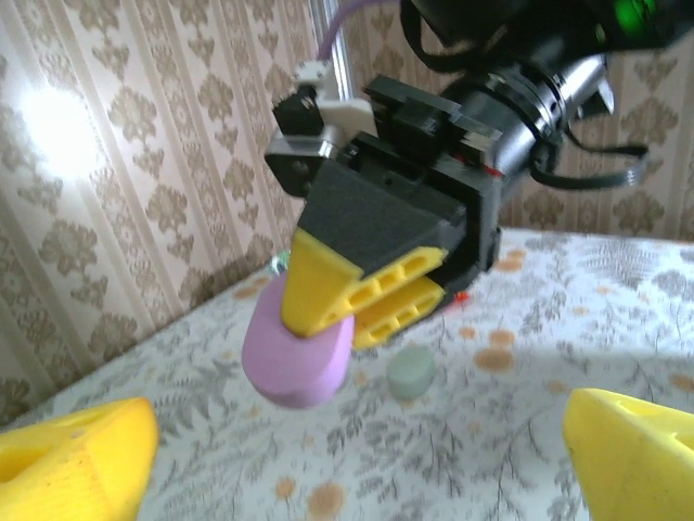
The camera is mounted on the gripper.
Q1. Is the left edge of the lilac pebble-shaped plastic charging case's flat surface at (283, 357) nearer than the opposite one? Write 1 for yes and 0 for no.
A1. 0

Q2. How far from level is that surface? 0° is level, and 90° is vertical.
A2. 31 degrees

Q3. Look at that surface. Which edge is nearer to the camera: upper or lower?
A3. lower

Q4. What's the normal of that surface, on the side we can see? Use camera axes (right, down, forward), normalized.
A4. (-0.23, -0.54, -0.81)

